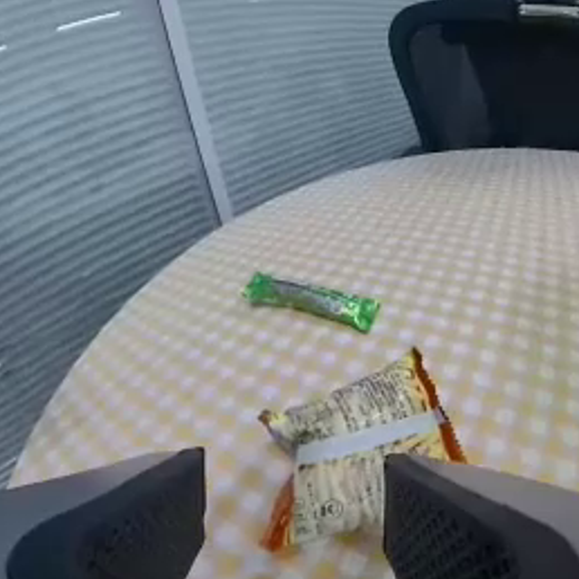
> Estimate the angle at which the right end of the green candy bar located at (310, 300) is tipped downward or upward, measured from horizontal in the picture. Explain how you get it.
Ends: right (377, 315); left (244, 285)
Result: down by 13 degrees
